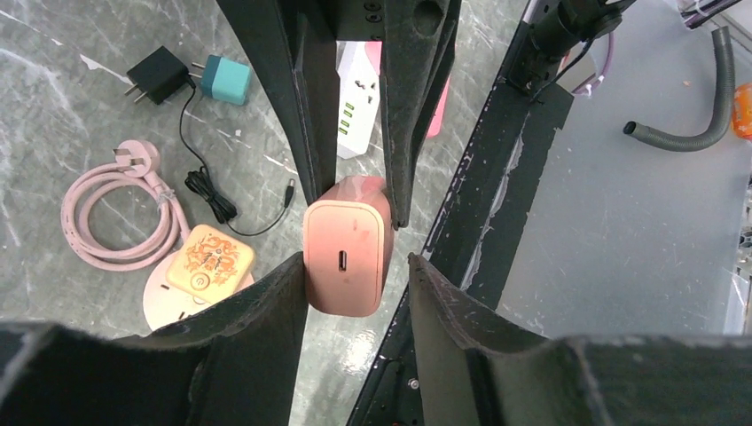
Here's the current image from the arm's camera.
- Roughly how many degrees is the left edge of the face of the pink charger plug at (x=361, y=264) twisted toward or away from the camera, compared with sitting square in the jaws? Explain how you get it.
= Normal (right, down, forward): [-0.13, 0.28, -0.95]
Line between the fingertips: [1.00, 0.01, 0.00]
Result: 7° away from the camera
